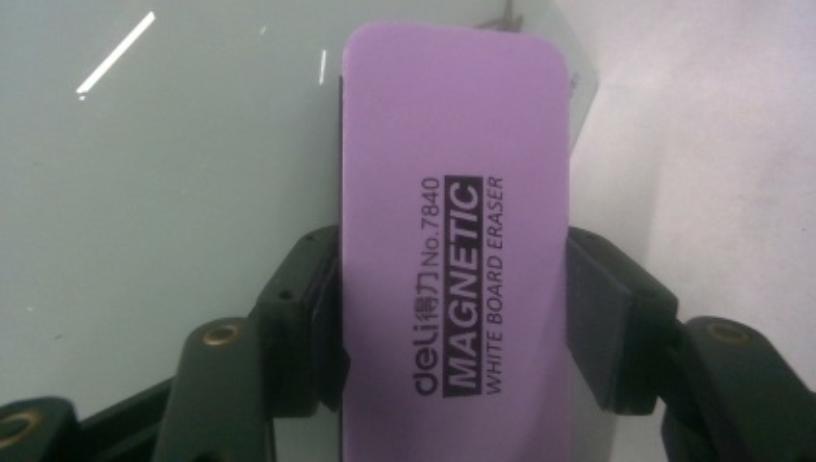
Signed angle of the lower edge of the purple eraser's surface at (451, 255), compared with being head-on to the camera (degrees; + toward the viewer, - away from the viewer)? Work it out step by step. Normal (right, down, forward): (0.17, -0.06, -0.98)
Result: 0
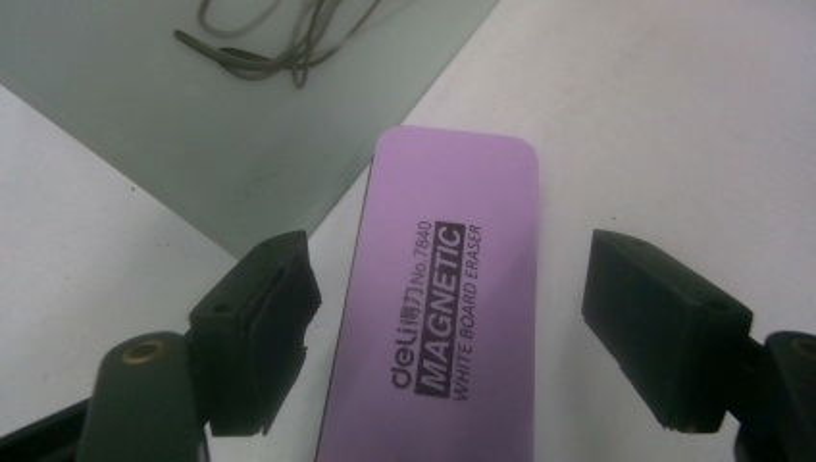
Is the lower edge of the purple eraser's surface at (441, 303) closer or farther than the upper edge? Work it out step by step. Normal (right, down, forward): (0.02, -0.37, -0.93)
Result: Closer.
